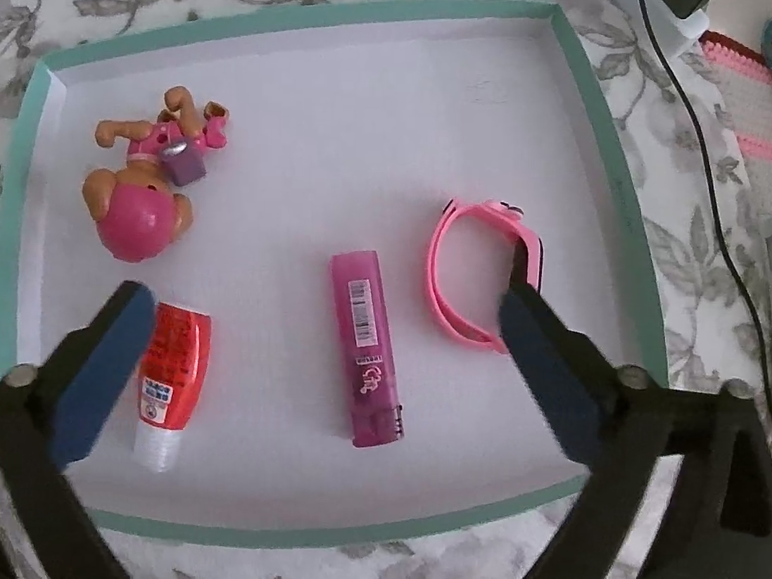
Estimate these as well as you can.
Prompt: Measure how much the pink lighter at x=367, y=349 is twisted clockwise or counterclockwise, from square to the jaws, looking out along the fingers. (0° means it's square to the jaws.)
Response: CCW by 9 degrees

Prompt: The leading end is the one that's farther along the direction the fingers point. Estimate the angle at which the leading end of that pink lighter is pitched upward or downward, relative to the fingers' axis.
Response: up by 53 degrees

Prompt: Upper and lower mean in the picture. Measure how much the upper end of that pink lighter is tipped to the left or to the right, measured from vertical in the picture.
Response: left by 8 degrees

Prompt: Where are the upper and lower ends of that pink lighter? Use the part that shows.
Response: x=354, y=251 and x=380, y=446

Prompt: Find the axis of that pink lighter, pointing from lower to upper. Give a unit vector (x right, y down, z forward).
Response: x=-0.15, y=-0.99, z=0.07

